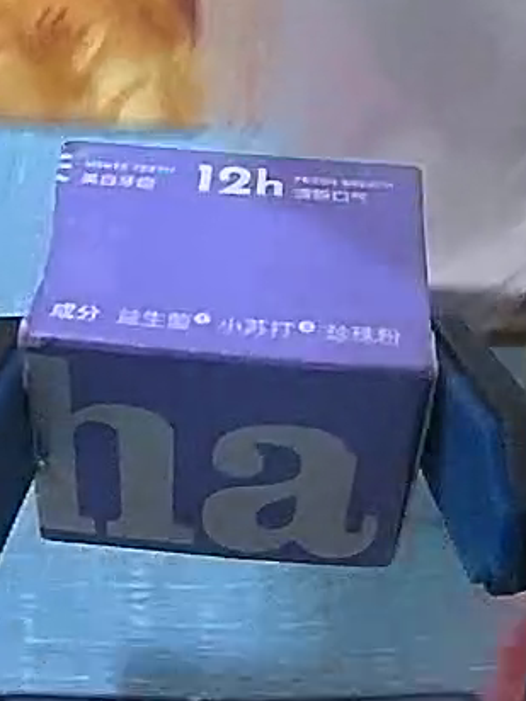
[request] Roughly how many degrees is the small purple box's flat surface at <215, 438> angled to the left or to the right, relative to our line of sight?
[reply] 5 deg to the left.
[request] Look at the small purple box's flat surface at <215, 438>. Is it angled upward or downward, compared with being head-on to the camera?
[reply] Downward.
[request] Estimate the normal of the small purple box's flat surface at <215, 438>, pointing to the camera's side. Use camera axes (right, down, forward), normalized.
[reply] x=-0.03, y=0.63, z=-0.78
